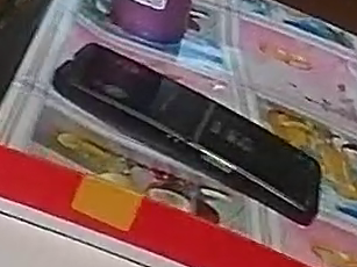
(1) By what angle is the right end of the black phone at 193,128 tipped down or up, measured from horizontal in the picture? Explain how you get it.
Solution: Ends: right 321,204; left 60,60
Result: Down by 29°
